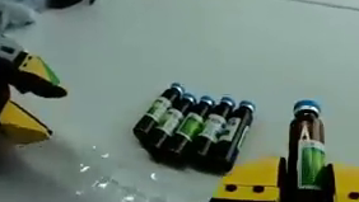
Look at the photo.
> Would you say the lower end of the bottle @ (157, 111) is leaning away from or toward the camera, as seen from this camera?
toward
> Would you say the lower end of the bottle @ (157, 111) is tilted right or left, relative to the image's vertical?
left
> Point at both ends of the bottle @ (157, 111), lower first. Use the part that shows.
(135, 138) and (180, 84)
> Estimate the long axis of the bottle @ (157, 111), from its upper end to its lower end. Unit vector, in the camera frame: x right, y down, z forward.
x=-0.53, y=0.64, z=-0.55
